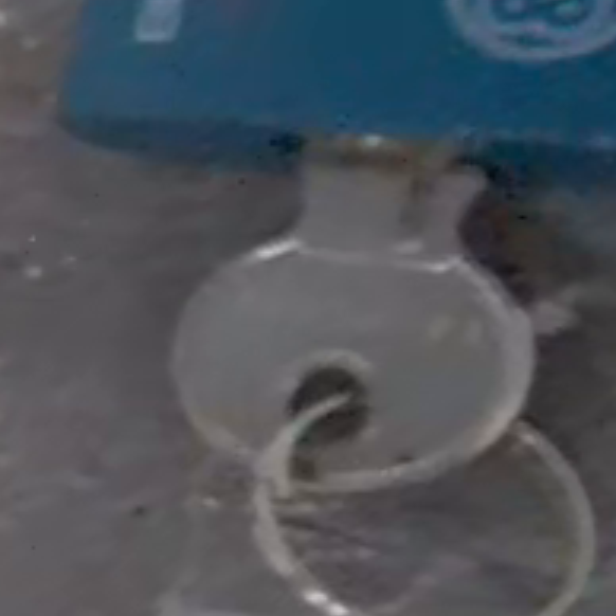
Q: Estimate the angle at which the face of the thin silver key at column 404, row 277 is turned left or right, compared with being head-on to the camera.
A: left by 16 degrees
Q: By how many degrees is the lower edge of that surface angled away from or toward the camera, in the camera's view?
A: toward by 13 degrees
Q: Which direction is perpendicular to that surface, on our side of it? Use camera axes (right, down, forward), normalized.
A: x=-0.29, y=-0.21, z=-0.93
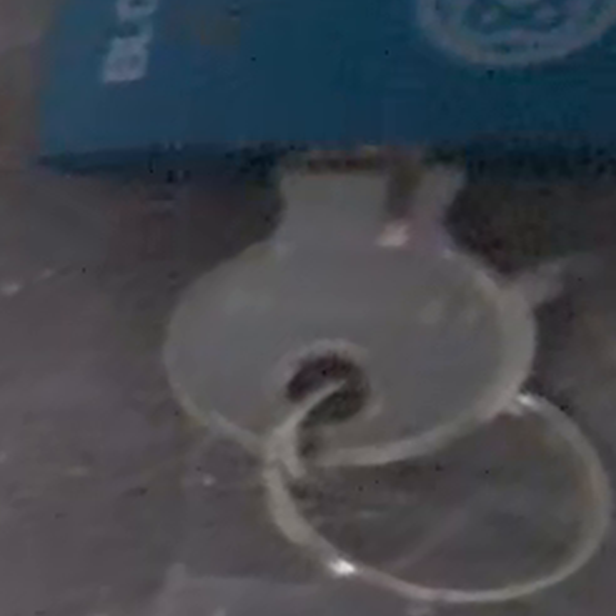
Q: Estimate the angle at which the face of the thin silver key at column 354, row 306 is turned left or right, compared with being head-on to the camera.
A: left by 9 degrees
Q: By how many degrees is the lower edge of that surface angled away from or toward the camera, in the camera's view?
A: away by 12 degrees
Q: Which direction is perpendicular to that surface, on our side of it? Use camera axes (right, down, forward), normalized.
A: x=-0.17, y=0.20, z=-0.96
